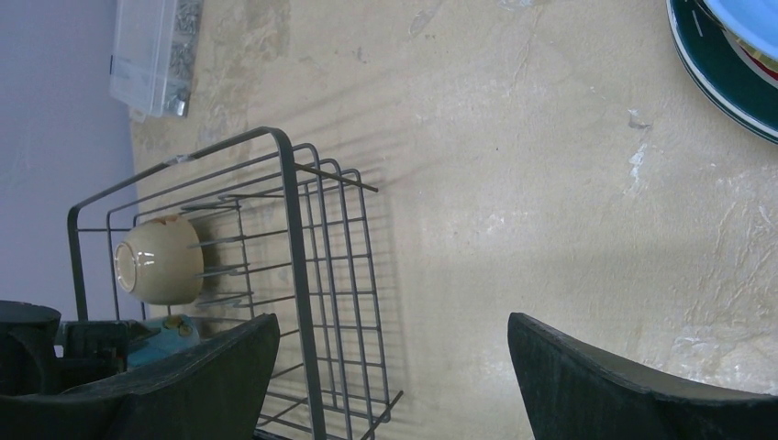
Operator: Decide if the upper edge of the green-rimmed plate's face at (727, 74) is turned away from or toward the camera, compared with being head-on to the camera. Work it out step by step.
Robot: Normal (right, down, forward): x=-0.35, y=-0.09, z=-0.93
Result: away
